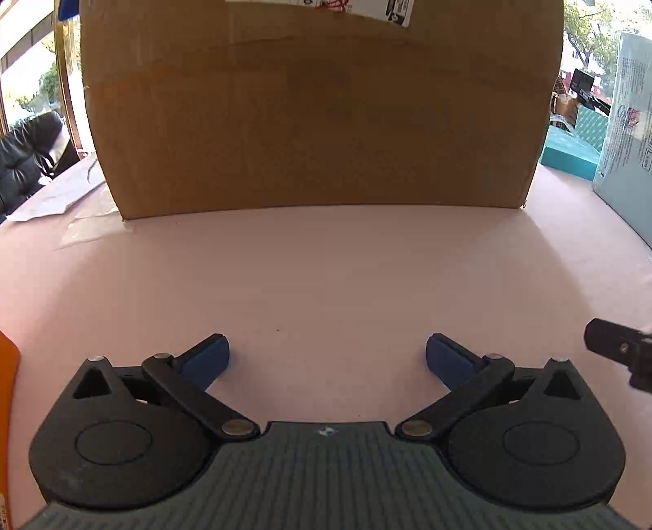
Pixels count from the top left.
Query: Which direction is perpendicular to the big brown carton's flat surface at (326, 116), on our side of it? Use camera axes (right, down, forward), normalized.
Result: [0.03, 0.64, -0.77]
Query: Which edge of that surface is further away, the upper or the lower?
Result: The lower edge
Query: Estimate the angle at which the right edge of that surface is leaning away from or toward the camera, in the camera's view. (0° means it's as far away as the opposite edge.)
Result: Away from the camera by 2 deg
